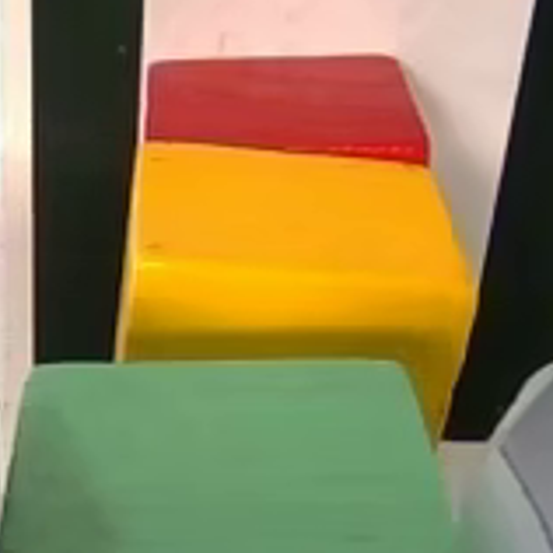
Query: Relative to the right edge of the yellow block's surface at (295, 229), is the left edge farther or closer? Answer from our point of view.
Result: Closer
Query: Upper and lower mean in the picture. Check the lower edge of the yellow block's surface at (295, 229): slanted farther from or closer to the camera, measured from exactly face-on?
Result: Closer
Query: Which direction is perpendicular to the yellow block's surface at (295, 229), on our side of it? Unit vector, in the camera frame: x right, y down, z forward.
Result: x=0.11, y=-0.89, z=-0.45
